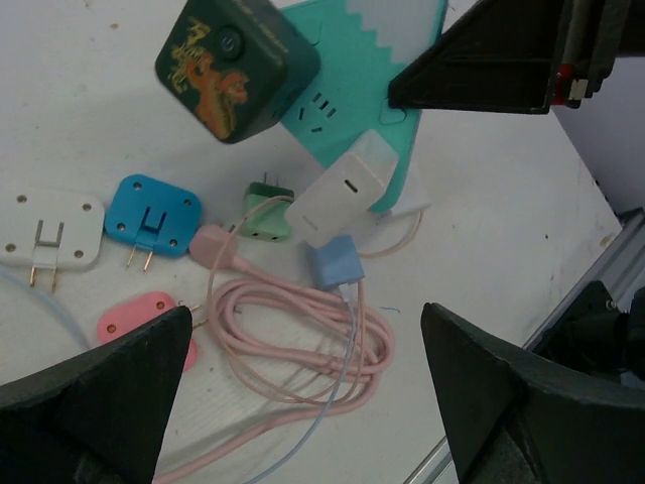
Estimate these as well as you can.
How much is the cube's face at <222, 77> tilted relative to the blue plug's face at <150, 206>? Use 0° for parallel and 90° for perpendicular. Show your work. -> Normal (right, down, forward): x=-0.25, y=0.37, z=-0.89
Other normal: x=0.40, y=-0.24, z=-0.89
Result: 53 degrees
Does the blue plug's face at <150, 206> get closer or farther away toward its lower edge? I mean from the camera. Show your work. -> Normal (right, down, forward): x=0.40, y=-0.24, z=-0.89
Result: closer
